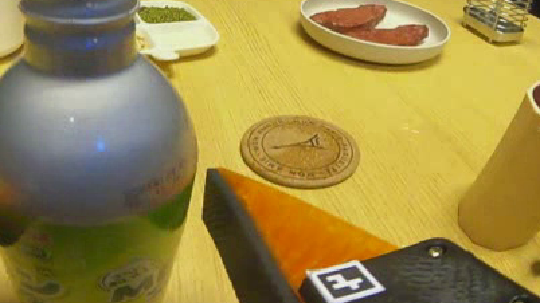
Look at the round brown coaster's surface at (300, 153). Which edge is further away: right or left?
right
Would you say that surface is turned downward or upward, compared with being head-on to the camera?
up
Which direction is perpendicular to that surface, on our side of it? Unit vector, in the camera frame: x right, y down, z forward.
(0.15, -0.72, -0.68)
